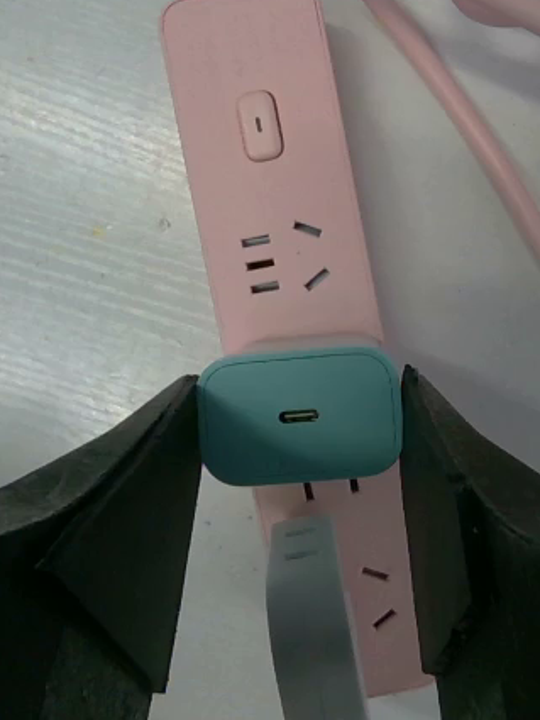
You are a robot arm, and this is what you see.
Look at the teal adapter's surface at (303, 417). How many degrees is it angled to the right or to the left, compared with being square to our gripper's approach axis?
1 degree left.
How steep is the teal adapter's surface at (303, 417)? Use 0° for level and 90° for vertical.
3 degrees.
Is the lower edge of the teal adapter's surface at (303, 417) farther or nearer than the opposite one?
Farther.
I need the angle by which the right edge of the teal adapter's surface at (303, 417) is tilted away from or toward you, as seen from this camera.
4 degrees toward.
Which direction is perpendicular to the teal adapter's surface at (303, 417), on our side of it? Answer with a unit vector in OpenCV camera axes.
(-0.11, 0.22, -0.97)
